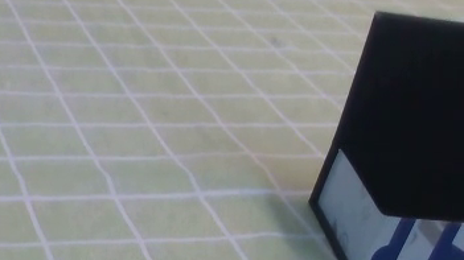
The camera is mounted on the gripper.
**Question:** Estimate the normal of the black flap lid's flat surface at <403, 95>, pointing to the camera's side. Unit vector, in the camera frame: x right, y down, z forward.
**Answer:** [0.10, 0.17, -0.98]

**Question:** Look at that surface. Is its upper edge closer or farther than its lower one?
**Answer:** Closer

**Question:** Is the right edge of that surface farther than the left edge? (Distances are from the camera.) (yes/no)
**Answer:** Yes

